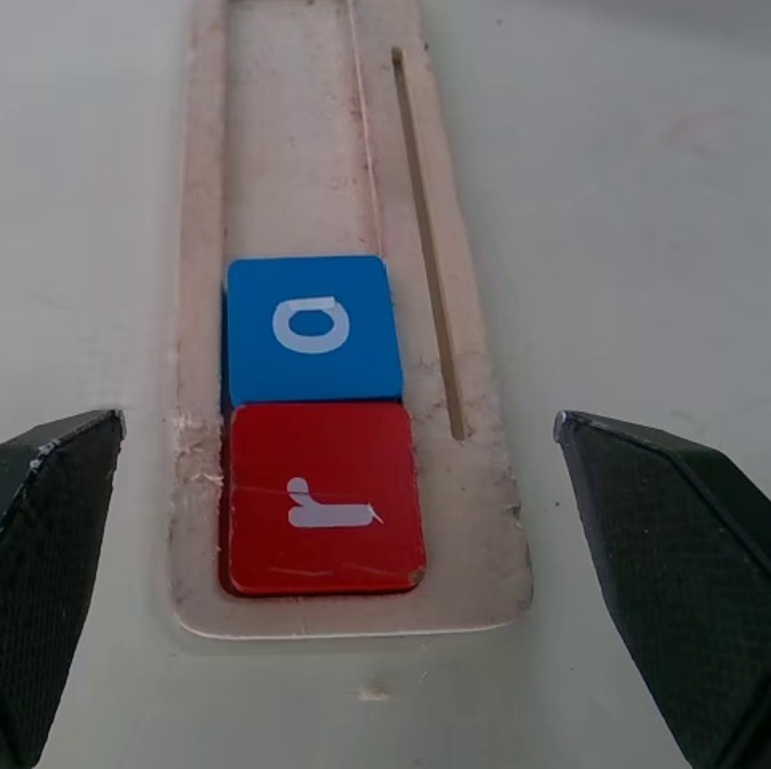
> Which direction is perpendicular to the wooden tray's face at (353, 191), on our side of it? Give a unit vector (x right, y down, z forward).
(0.17, -0.44, -0.88)
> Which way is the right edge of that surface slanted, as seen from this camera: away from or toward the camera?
Away
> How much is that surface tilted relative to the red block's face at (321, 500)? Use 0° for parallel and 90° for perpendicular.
5°
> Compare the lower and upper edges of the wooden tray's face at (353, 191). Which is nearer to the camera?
The lower edge
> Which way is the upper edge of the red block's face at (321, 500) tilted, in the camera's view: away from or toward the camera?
Away
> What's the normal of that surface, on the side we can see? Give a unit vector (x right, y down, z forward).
(0.15, -0.37, -0.92)
